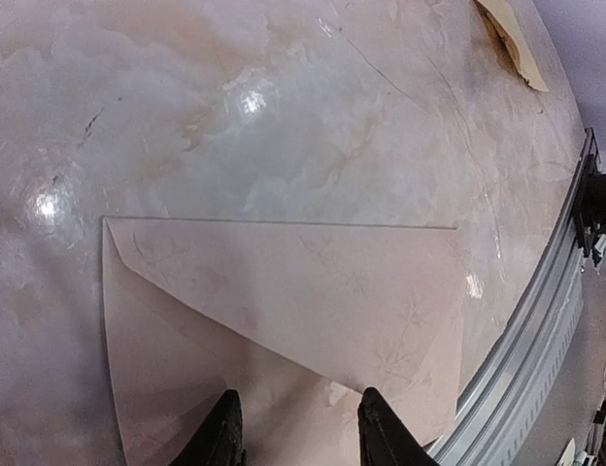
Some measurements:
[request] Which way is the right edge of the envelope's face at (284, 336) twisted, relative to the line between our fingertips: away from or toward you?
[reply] away from me
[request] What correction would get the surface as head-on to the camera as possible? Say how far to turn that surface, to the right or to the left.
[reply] turn it to the left by 28°
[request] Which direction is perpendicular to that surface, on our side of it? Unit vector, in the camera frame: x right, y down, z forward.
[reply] x=0.51, y=-0.06, z=-0.86
